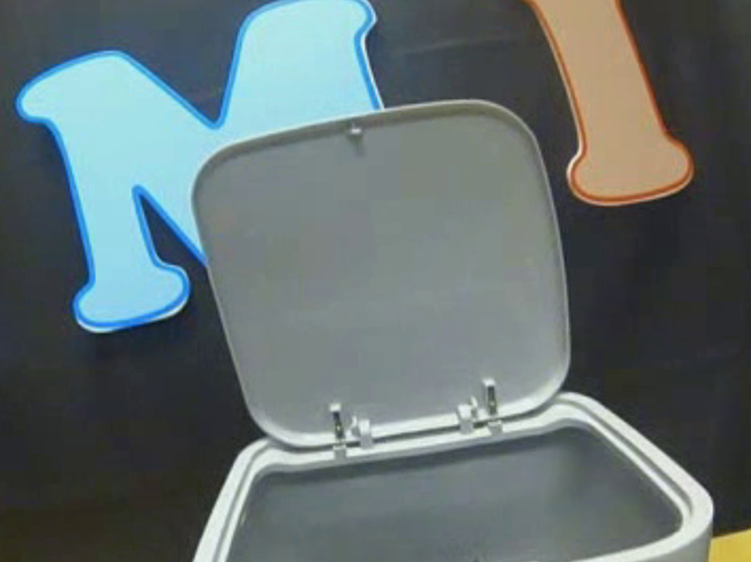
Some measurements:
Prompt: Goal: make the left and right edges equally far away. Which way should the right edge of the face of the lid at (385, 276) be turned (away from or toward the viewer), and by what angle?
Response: Turn it 7 degrees toward the viewer.

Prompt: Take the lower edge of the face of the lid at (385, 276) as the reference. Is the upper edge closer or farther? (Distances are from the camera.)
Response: Closer.

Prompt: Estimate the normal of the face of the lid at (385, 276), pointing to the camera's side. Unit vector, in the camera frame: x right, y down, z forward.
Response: x=0.11, y=0.22, z=-0.97

